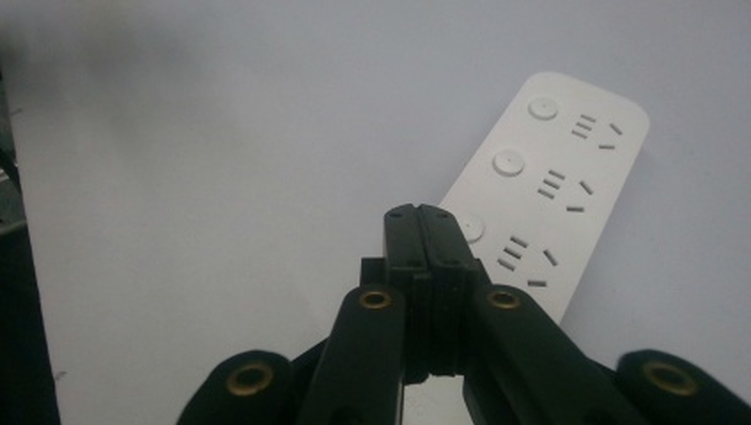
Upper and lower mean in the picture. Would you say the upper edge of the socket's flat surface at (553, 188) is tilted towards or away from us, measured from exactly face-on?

Away from us.

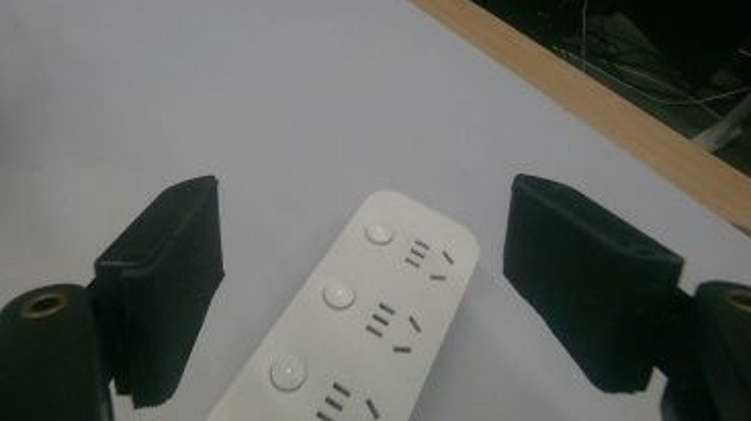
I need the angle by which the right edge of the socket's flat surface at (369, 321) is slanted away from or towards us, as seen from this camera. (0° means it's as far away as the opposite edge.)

Away from us by 12°.

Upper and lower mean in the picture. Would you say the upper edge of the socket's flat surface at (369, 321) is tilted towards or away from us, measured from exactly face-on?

Away from us.

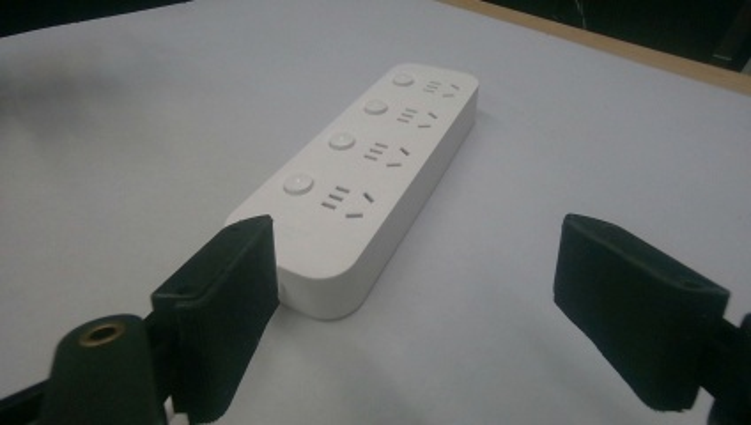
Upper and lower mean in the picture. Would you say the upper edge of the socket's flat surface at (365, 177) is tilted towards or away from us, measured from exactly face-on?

Away from us.

